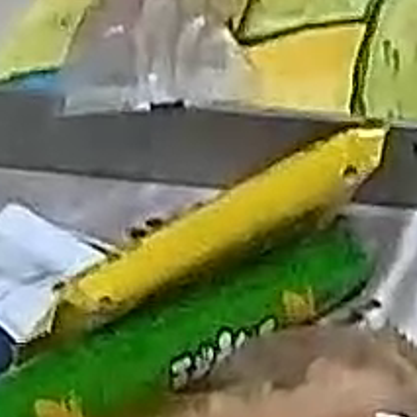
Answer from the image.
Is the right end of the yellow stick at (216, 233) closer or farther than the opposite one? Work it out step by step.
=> Ends: right (392, 145); left (41, 322)
Axis, left to right (right, down, forward): [0.86, -0.43, 0.27]
Result: farther
